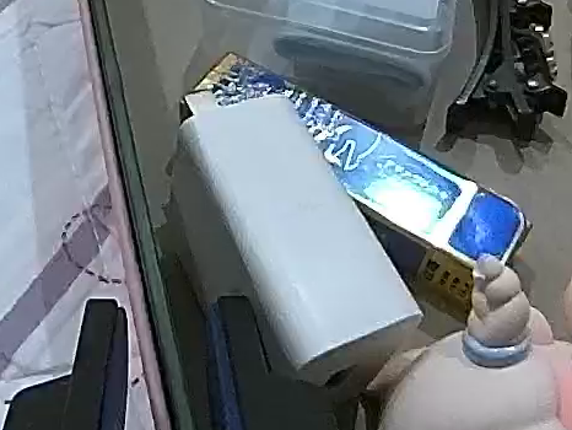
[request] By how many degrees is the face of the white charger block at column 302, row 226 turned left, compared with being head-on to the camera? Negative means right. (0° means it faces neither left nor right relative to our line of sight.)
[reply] -9
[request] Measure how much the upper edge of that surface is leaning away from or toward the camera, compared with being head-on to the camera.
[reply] Away by 32°.
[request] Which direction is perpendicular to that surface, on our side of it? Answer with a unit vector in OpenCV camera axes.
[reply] [0.12, -0.54, -0.83]
